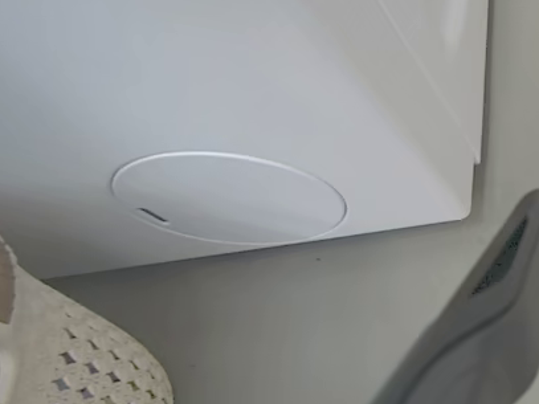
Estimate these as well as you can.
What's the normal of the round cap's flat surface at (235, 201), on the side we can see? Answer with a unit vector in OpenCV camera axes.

(-0.15, 0.89, -0.42)

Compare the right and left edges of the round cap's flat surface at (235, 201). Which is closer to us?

right

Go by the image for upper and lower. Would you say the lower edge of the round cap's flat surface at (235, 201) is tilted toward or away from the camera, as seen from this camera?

away

